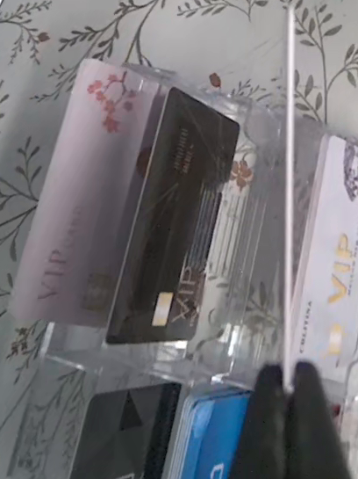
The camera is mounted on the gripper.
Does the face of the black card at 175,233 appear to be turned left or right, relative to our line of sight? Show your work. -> Normal (right, down, forward): [0.78, 0.20, -0.59]
Result: right
